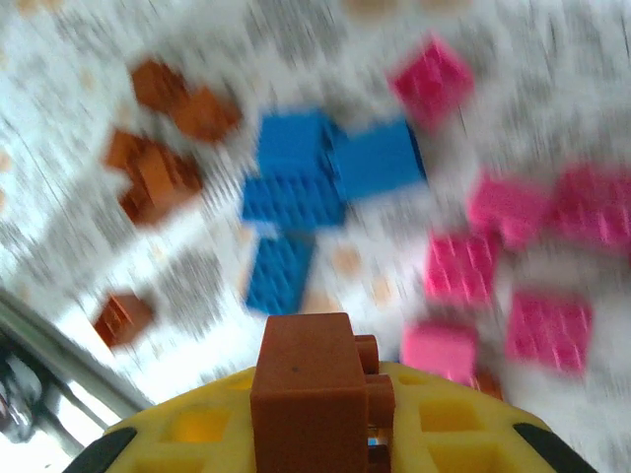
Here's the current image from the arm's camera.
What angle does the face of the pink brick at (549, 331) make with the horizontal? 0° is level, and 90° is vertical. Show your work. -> Normal (right, down, forward): [-0.47, -0.13, -0.87]
Up: [-0.41, -0.05, -0.91]
Result: 6 deg
